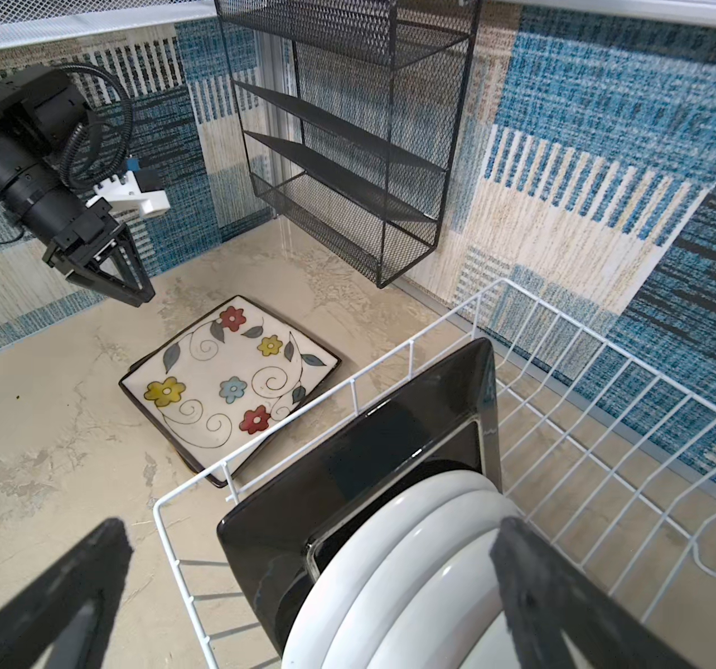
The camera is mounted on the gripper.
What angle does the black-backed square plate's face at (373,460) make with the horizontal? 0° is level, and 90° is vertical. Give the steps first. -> Normal (right, down, forward): (0.47, -0.06, -0.88)
Up: (0.05, -0.69, -0.72)
Result: 45°
